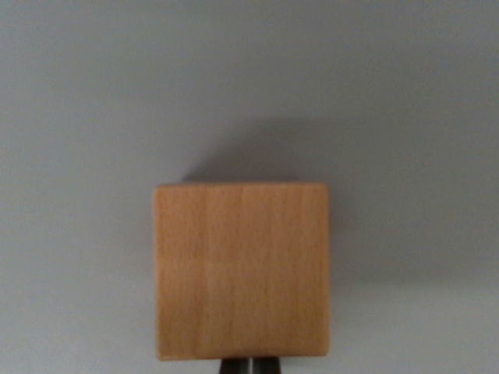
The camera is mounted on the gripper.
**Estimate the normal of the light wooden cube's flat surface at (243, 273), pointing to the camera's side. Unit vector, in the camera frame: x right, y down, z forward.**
[-0.01, 0.04, -1.00]

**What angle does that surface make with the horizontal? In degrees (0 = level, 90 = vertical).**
2 deg.

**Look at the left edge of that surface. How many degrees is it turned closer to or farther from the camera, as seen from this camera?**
1 deg farther from the camera.

